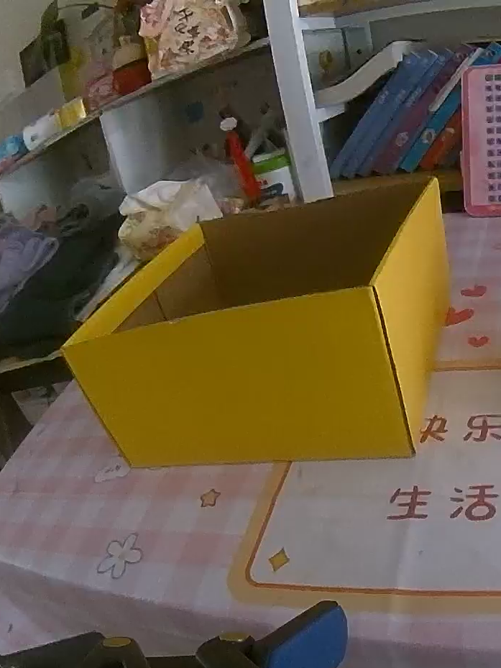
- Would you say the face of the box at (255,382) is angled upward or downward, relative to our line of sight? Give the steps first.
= Normal (right, down, forward): (-0.37, 0.54, -0.76)
Result: downward
